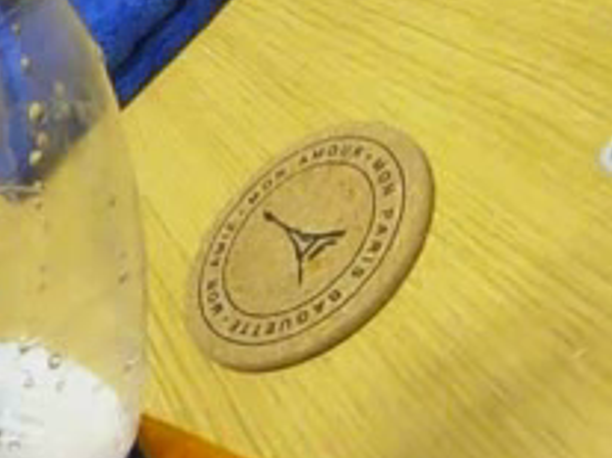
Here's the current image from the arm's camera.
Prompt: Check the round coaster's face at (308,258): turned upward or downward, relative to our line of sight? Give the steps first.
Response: Normal (right, down, forward): (-0.59, -0.50, -0.63)
Result: upward

